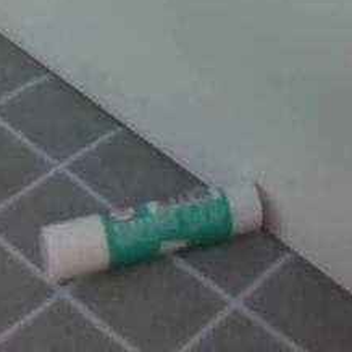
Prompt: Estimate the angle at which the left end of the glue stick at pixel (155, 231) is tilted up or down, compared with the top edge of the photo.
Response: Down by 14 degrees

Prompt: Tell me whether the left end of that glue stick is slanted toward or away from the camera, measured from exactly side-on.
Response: Toward the camera

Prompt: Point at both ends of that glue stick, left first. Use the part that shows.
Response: (41, 259) and (262, 204)

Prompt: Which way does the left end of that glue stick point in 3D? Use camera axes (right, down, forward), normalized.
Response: (-0.94, 0.20, -0.26)

